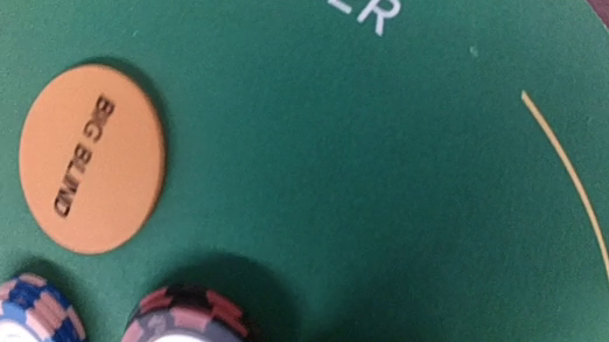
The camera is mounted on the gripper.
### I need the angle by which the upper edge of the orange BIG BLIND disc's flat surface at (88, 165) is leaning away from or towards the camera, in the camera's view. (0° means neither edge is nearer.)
3 deg towards.

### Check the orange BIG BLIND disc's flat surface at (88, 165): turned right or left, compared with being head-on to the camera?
Left.

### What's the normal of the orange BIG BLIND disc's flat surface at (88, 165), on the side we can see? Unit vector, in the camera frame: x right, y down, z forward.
x=-0.08, y=0.06, z=-0.99

